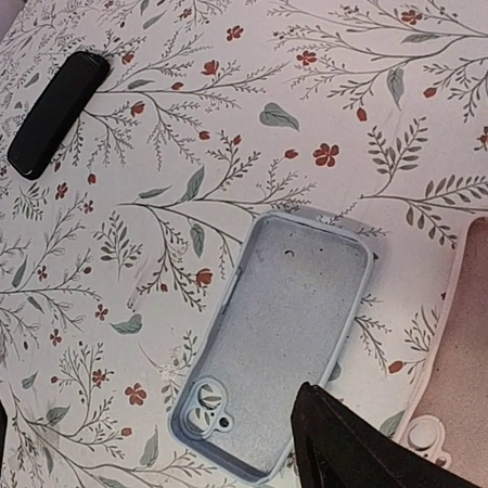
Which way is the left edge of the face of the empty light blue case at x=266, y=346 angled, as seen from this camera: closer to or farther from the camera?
Farther
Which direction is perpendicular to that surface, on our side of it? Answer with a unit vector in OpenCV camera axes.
[-0.35, -0.23, -0.91]
